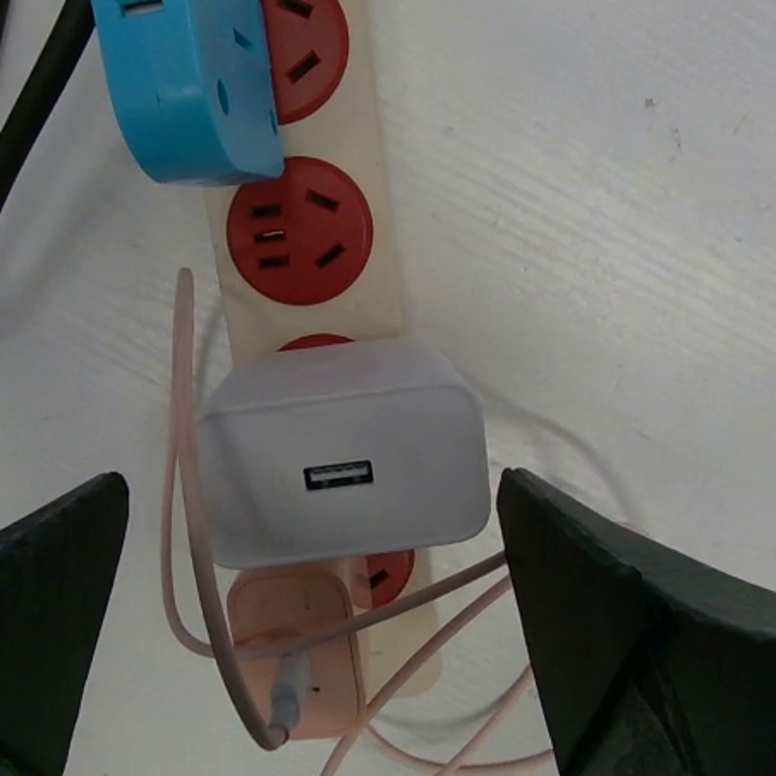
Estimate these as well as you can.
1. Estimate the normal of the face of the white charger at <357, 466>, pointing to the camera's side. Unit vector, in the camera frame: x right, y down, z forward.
[0.05, 0.23, -0.97]
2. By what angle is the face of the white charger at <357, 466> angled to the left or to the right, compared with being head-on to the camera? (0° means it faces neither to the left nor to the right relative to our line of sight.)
0 deg
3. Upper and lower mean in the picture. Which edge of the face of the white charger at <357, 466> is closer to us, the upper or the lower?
upper
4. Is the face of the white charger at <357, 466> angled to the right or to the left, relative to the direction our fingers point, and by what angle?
2 deg left
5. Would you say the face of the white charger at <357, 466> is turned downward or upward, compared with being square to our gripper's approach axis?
up
